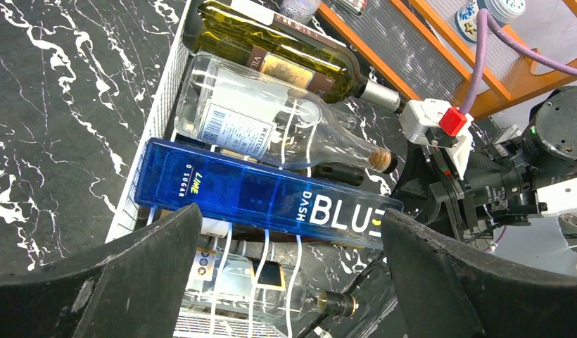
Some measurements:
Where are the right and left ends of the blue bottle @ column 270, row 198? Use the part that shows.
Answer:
column 398, row 230 and column 138, row 165
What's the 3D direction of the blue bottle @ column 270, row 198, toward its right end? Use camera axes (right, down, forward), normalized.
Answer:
[0.91, 0.26, 0.32]
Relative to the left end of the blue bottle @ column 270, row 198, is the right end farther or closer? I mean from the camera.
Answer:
farther
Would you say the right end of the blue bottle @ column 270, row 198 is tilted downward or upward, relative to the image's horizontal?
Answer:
down
